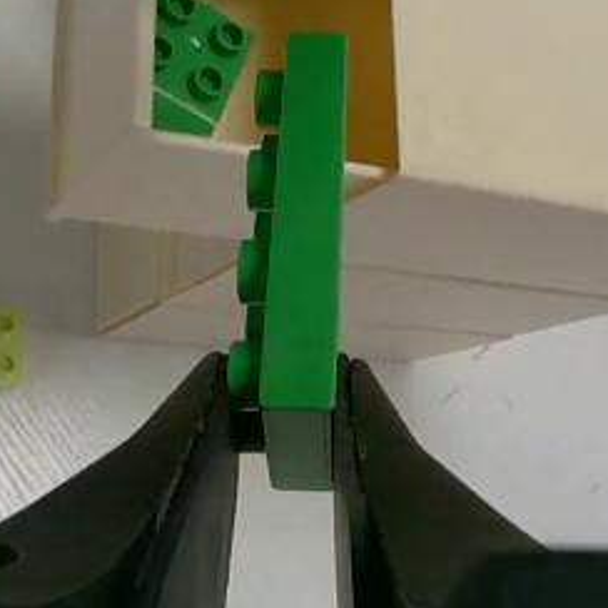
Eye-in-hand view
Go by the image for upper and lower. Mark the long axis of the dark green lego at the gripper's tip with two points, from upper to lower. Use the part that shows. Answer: 307,33 and 278,488
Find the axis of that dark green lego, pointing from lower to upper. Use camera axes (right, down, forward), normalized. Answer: x=0.05, y=-0.90, z=0.43
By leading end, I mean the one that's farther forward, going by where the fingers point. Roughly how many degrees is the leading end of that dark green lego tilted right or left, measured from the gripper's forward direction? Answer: 2° right
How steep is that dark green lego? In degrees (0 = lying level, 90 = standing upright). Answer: 10°
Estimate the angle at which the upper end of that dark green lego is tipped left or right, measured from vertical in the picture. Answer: 4° right
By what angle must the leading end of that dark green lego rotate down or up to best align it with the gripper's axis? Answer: Turn it 12° down
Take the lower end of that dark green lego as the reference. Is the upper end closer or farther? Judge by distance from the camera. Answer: Farther
